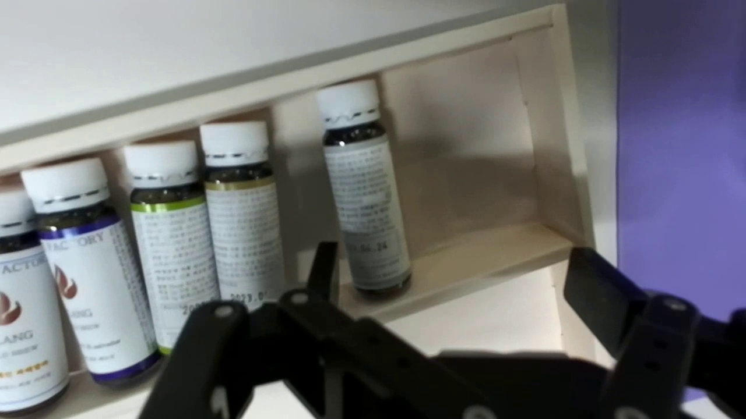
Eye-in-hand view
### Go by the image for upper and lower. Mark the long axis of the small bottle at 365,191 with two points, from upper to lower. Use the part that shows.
342,84 and 389,295

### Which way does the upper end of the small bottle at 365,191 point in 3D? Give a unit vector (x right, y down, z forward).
x=-0.21, y=-0.95, z=-0.21

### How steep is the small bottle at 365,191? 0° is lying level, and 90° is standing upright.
4 degrees

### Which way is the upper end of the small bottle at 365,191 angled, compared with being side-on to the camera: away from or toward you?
toward

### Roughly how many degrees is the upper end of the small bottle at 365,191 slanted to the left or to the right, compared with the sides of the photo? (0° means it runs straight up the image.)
left by 12 degrees

